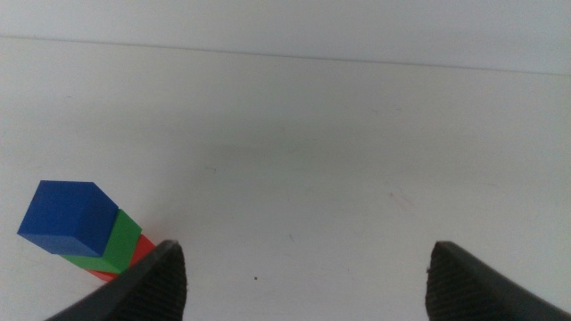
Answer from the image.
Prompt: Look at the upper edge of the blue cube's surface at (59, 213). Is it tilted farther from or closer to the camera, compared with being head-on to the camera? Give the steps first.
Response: Normal (right, down, forward): x=-0.04, y=-0.50, z=-0.87
Result: Farther

